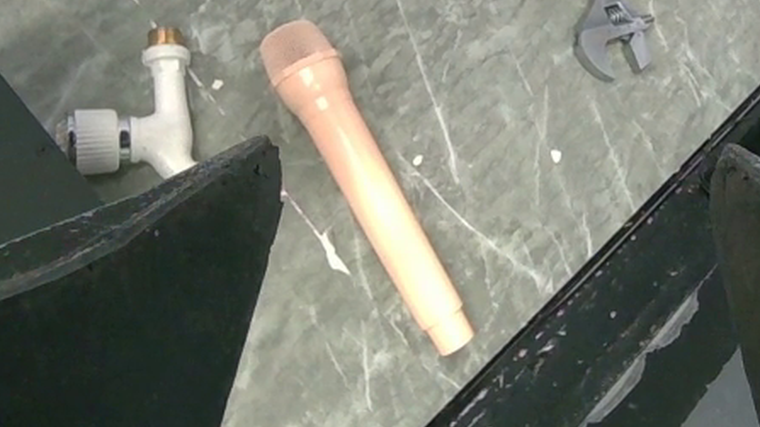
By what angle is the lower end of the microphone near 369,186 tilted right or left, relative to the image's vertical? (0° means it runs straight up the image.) Right by 28°.
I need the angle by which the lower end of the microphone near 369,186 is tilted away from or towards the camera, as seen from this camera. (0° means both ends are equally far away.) Towards the camera by 2°.
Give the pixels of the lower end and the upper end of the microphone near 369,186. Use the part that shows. 457,349 and 282,25
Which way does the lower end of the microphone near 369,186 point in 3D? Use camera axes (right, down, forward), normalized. x=0.48, y=0.88, z=0.00
